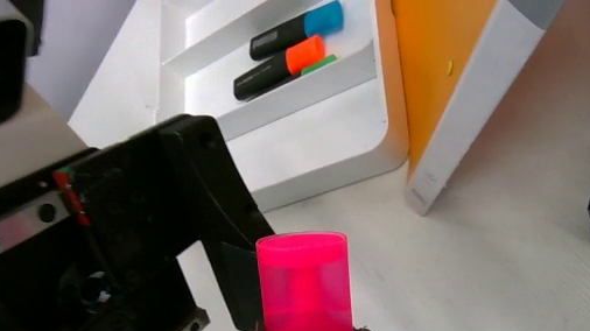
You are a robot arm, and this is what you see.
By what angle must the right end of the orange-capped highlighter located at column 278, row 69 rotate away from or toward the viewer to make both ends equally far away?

turn it away from the viewer by 32 degrees

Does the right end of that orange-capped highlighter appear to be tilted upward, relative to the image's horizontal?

yes

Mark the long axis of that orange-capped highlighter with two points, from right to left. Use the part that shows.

column 324, row 44 and column 233, row 94

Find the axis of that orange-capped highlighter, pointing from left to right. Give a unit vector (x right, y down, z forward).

x=0.77, y=-0.30, z=-0.56

